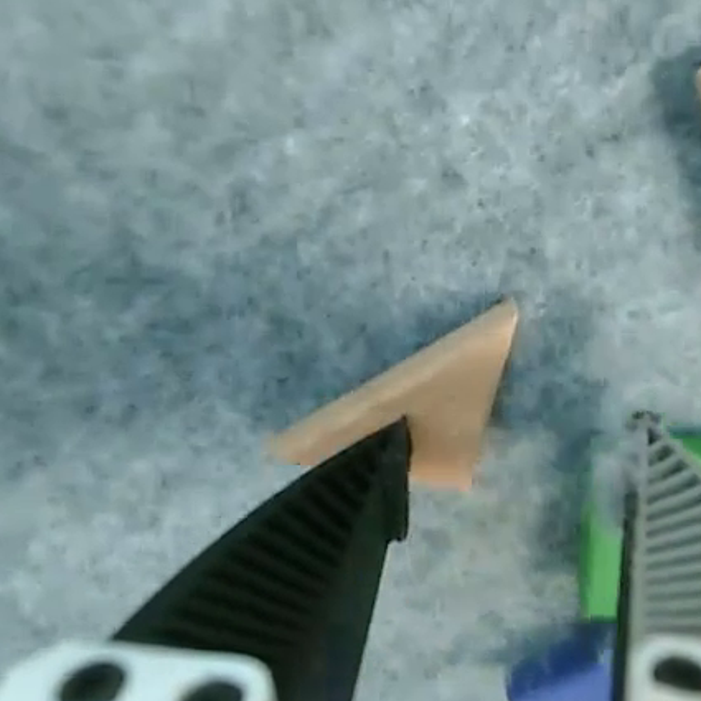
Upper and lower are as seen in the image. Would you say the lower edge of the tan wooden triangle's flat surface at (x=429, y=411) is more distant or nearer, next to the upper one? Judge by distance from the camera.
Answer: more distant
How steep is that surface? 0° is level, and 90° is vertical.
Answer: 4 degrees
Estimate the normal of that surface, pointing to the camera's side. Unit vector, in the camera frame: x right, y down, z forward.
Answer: [-0.13, 0.57, -0.81]
